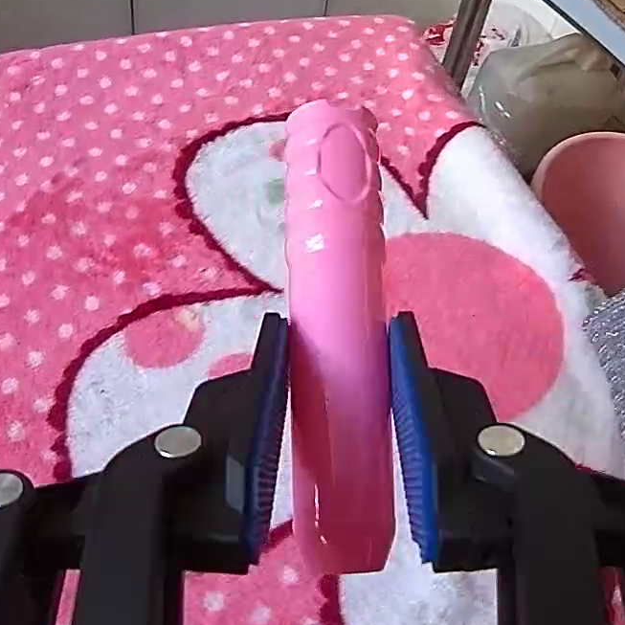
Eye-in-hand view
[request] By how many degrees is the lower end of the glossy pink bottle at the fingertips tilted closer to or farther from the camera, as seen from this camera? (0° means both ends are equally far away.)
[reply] 14° closer.
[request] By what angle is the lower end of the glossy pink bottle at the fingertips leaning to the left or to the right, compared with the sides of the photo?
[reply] 3° right.
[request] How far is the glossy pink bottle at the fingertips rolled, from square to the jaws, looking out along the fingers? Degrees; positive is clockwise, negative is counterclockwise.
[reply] -4
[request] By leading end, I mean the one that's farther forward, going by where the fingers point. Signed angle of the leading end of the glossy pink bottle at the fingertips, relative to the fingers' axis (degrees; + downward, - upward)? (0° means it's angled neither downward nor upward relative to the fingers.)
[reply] -48
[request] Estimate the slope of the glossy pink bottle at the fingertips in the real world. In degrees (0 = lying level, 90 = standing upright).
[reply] 18°.
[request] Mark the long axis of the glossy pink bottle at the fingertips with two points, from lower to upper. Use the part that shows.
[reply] [350, 573] and [326, 100]
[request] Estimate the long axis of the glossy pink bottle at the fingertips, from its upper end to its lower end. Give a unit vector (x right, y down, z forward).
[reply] x=0.03, y=0.97, z=-0.25
